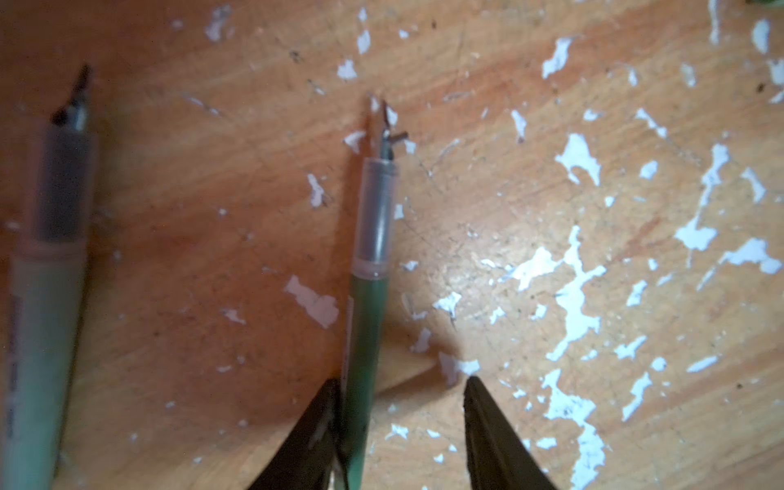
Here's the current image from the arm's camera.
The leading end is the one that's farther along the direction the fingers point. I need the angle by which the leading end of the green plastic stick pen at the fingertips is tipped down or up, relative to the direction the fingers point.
up by 73 degrees
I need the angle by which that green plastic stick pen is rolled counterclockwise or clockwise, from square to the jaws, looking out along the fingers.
clockwise by 7 degrees
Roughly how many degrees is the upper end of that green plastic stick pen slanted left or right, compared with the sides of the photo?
right by 6 degrees
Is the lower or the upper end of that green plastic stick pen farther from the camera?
lower
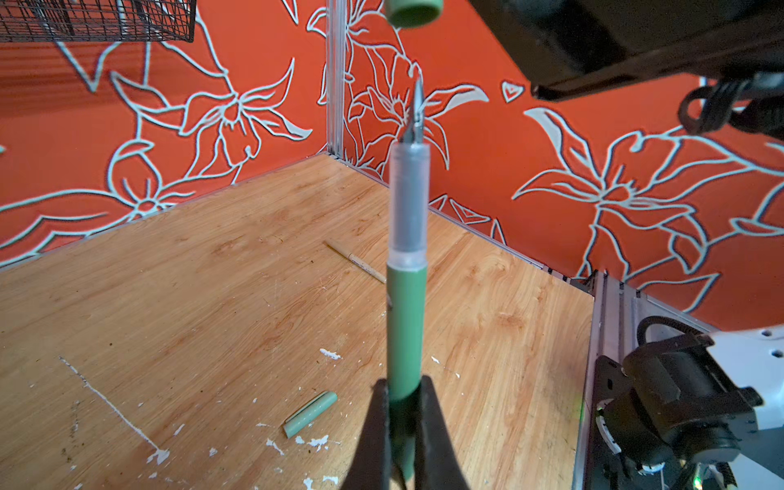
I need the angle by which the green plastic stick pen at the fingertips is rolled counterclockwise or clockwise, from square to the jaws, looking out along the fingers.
clockwise by 1 degree
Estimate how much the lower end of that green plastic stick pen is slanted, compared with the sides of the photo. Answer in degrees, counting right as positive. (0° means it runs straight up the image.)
-1
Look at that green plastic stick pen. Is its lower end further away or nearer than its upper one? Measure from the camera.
further away
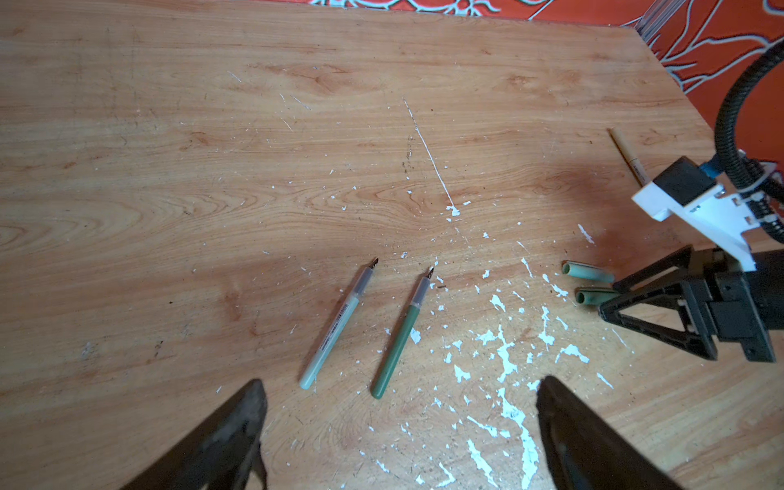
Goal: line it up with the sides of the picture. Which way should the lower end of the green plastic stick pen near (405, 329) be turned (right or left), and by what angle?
turn it right by 23 degrees
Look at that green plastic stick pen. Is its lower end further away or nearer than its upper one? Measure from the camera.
nearer
